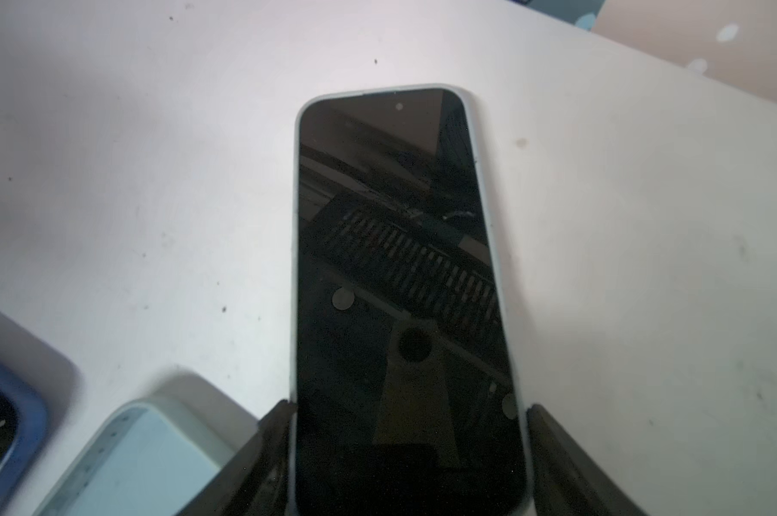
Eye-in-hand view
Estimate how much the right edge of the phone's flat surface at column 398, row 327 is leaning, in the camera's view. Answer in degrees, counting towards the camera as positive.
3

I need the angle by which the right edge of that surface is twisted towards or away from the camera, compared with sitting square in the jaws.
towards by 1°

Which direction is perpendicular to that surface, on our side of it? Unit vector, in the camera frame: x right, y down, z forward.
[-0.09, -0.33, -0.94]

